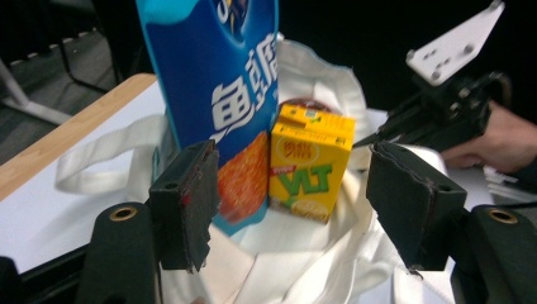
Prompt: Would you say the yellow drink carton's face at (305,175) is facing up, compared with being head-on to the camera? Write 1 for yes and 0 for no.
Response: 0

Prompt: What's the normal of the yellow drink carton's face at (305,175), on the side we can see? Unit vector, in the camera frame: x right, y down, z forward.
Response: (-0.29, 0.64, -0.71)

